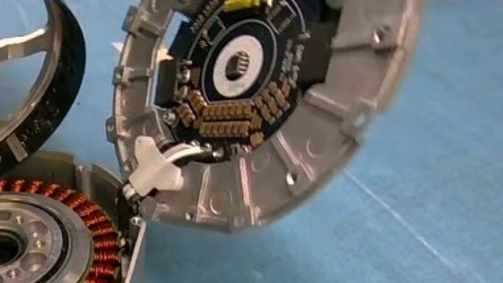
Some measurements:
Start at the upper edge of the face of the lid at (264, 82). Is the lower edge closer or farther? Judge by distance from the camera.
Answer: closer
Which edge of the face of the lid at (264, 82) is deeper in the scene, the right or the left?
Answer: left
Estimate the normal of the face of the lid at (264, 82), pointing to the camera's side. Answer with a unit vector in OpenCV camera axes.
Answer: [-0.64, -0.24, -0.73]
